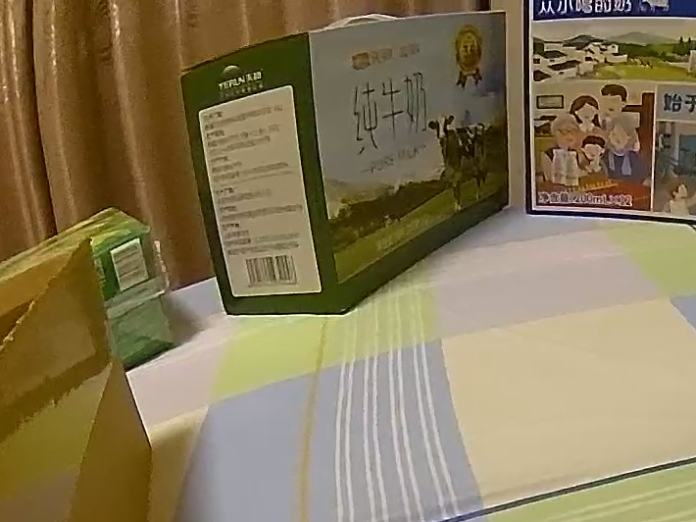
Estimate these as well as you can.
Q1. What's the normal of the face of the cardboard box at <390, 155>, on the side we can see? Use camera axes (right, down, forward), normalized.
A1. x=0.79, y=0.01, z=-0.61

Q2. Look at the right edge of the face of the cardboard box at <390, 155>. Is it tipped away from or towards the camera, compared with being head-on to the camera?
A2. Away.

